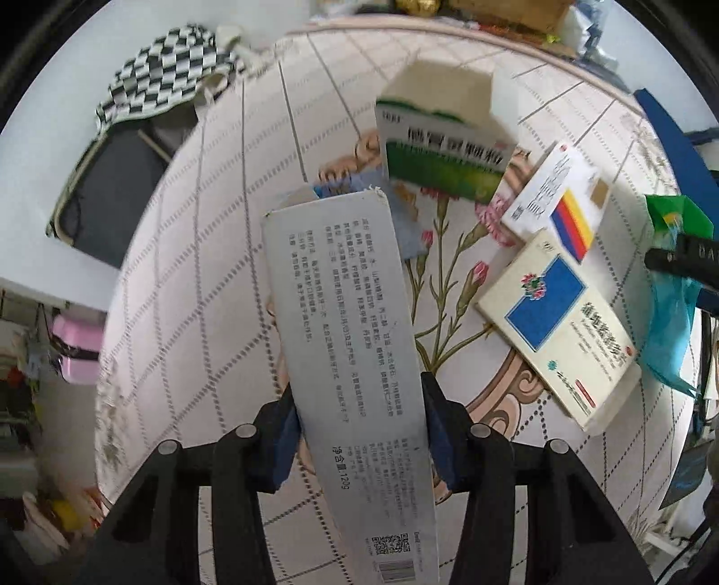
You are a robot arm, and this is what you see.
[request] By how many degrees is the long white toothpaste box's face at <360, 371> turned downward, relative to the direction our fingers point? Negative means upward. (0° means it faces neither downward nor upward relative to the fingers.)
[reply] -16
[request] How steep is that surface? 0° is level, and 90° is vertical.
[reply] 14°
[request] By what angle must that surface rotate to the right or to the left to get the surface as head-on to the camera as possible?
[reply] turn it 2° right
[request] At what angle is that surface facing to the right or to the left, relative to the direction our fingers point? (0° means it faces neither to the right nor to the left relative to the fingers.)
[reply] 2° left
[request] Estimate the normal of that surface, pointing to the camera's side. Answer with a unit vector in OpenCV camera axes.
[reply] (-0.04, -0.05, -1.00)
